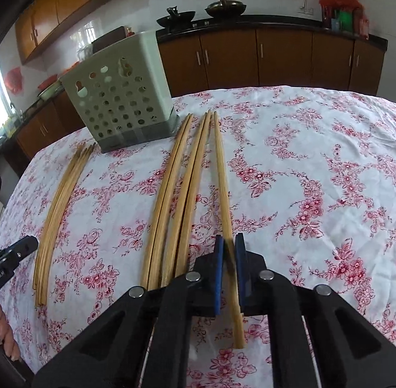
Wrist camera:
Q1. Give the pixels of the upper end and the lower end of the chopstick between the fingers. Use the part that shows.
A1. (215, 111) and (240, 348)

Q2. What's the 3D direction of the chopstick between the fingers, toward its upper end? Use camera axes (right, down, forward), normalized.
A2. [0.01, -0.79, 0.62]

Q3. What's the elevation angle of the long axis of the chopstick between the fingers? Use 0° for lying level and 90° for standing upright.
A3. 0°.

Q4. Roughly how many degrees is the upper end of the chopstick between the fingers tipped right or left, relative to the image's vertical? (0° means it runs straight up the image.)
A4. Left by 6°.

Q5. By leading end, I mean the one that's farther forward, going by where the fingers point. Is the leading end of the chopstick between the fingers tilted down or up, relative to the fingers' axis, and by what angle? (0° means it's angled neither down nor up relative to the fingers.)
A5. Up by 37°.

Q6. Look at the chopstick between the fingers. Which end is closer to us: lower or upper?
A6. Lower.

